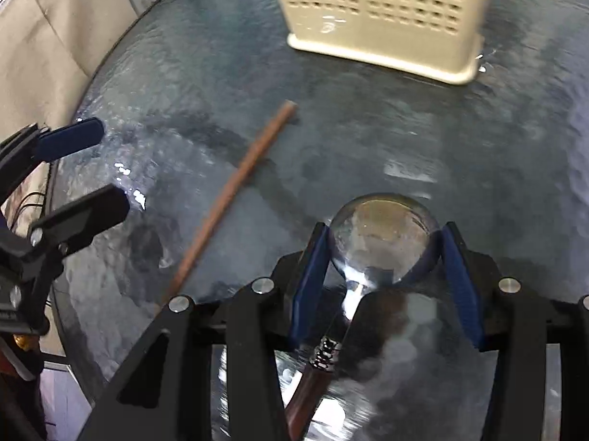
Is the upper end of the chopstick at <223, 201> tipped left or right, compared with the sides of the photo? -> right
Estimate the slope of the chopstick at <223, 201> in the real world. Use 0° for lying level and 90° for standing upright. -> 1 degree
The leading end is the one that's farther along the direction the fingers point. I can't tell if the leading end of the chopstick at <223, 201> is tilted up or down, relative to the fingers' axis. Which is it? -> up
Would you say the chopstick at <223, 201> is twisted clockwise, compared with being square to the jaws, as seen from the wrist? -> yes
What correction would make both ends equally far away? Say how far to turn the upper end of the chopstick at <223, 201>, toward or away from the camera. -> turn it toward the camera by 4 degrees
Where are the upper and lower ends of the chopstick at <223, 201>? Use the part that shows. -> <292, 101> and <166, 306>
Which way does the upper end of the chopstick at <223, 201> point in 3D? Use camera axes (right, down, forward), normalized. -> (0.50, -0.86, 0.14)
